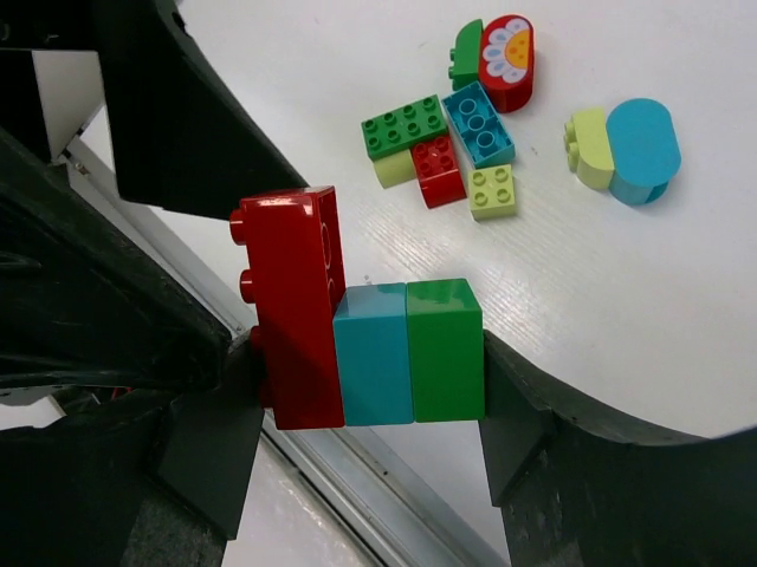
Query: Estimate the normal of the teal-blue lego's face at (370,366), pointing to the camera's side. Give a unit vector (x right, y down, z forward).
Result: [-0.06, 0.27, -0.96]
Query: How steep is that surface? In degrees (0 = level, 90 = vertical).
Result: 33 degrees
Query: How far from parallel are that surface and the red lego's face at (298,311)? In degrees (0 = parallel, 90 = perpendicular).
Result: 2 degrees
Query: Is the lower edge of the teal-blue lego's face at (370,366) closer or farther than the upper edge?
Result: farther
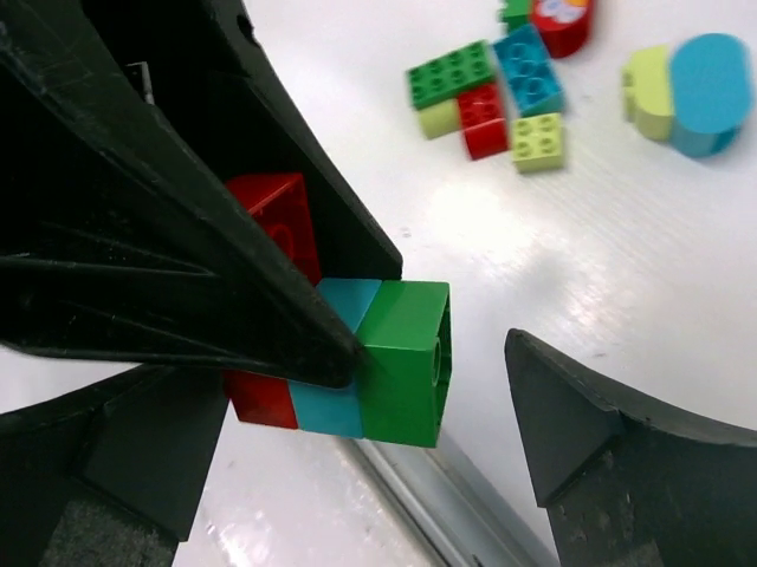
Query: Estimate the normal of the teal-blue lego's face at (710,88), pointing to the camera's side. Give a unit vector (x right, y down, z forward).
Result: [-0.45, -0.18, -0.88]
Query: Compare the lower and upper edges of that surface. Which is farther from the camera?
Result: upper
